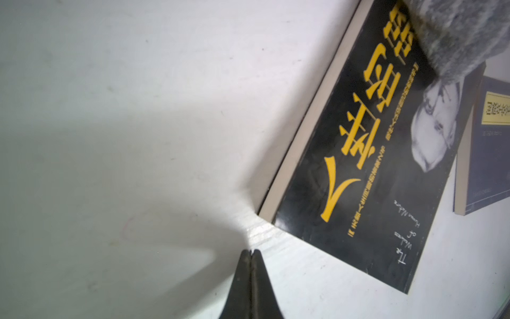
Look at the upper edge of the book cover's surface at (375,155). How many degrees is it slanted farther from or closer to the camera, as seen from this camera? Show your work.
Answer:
Normal (right, down, forward): [0.41, 0.06, -0.91]
Result: Closer by 5 degrees
